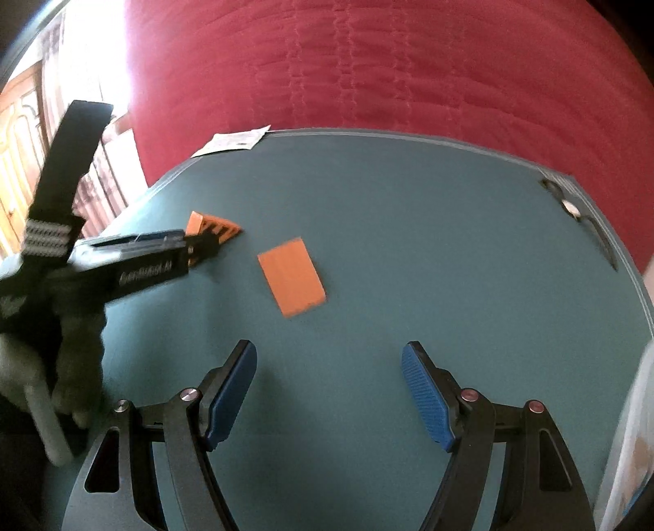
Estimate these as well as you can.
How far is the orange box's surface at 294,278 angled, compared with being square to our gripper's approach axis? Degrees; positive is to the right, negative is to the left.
14
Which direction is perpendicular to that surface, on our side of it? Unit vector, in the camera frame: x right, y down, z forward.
x=0.23, y=-0.01, z=-0.97
